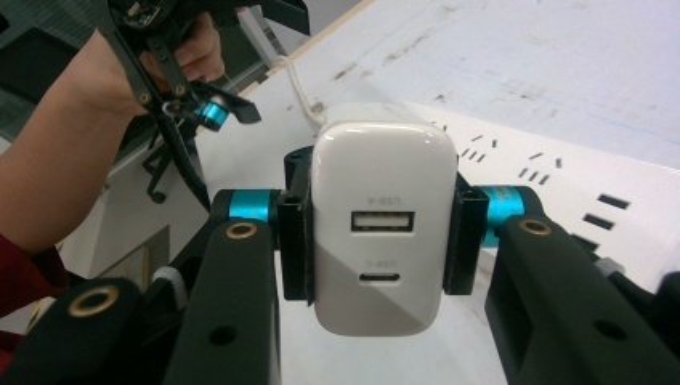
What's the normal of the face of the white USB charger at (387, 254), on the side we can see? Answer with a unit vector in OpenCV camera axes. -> x=-0.02, y=0.28, z=-0.96
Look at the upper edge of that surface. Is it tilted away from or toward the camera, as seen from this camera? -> Toward
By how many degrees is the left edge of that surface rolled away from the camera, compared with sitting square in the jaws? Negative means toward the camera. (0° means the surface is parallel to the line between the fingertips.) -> 2
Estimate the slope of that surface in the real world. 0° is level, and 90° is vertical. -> 62 deg
